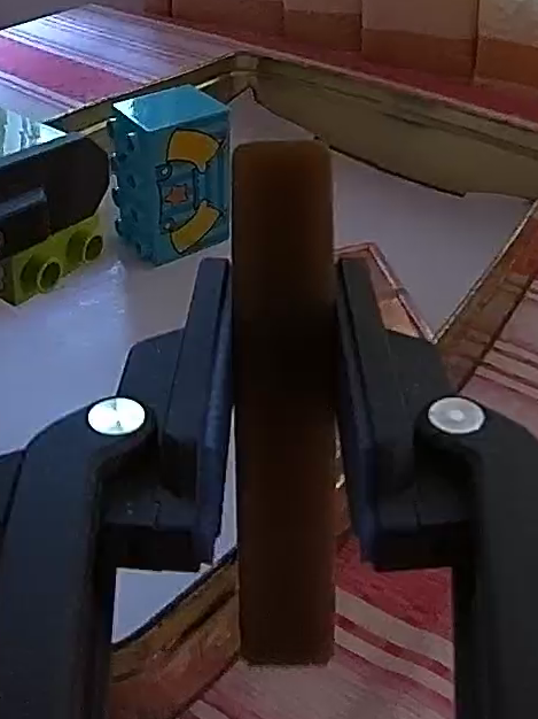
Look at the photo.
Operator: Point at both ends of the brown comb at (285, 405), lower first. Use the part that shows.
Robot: (296, 664) and (274, 141)
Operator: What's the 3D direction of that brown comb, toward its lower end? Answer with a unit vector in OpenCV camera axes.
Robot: x=0.04, y=0.99, z=0.10
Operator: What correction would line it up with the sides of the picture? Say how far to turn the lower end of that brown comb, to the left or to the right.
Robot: Turn it 2° left
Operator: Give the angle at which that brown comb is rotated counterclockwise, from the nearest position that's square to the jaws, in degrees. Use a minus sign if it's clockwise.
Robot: 3
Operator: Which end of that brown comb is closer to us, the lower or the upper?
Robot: Upper
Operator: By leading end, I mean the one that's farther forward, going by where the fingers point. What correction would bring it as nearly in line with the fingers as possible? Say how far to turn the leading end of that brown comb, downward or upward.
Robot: Turn it 60° down
